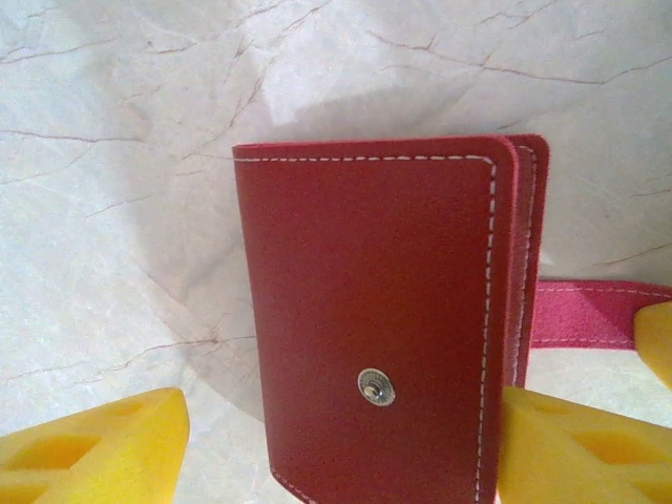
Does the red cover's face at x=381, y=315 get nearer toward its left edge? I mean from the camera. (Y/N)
N
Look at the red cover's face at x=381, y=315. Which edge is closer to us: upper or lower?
The upper edge.
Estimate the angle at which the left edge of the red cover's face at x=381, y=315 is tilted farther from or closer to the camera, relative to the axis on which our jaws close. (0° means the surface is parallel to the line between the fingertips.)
36 degrees farther from the camera.
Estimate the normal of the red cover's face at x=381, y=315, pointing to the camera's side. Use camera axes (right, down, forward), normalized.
x=-0.57, y=0.25, z=-0.78
